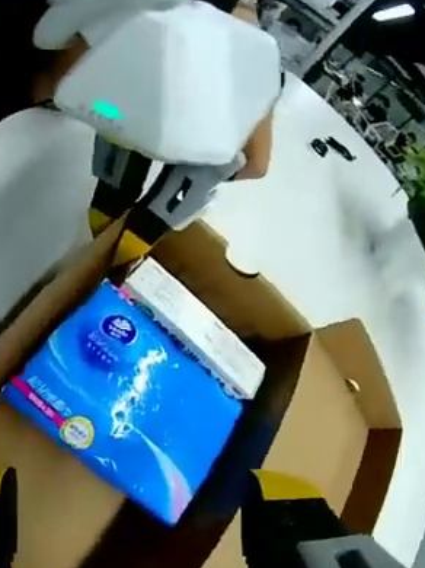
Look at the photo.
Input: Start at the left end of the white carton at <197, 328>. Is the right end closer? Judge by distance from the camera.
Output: No.
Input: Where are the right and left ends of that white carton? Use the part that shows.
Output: <258, 390> and <132, 267>
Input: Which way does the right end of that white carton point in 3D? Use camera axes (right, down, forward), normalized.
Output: [0.71, 0.69, 0.13]
